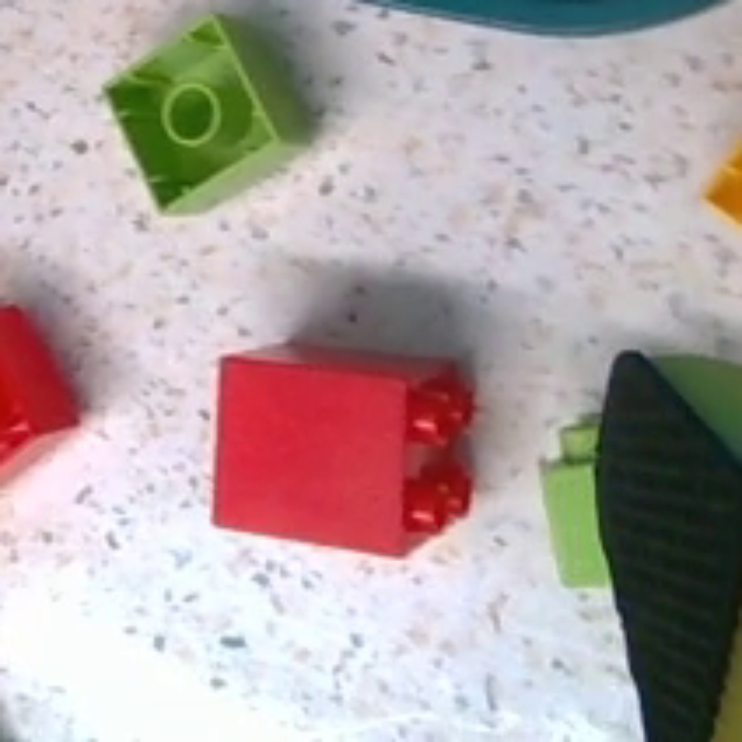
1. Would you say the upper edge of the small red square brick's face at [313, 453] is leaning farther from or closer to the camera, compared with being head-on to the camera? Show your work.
Normal (right, down, forward): (-0.34, 0.11, -0.93)
Result: closer to the camera
